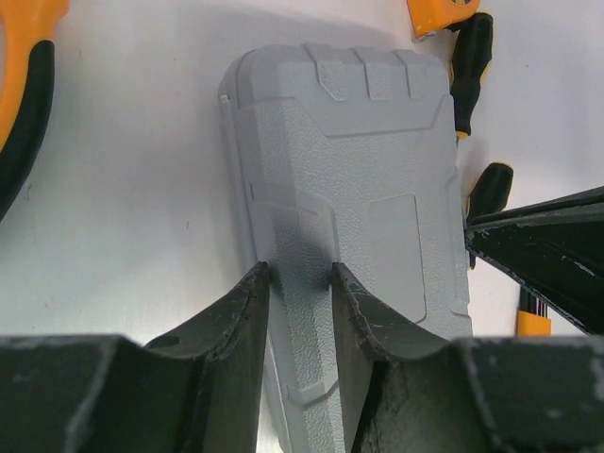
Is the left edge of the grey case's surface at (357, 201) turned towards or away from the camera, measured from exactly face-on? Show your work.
Normal (right, down, forward): (0.53, 0.06, -0.85)
Result: towards
